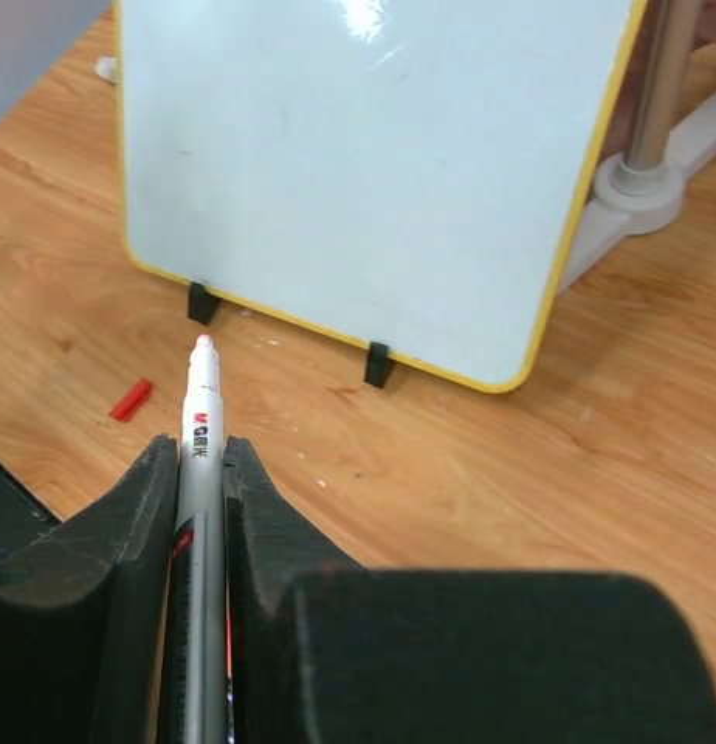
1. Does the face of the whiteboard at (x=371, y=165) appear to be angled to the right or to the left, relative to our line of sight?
to the left
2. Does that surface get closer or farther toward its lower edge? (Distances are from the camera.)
farther
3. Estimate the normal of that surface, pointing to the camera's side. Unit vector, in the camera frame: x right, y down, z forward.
x=-0.46, y=0.38, z=-0.80
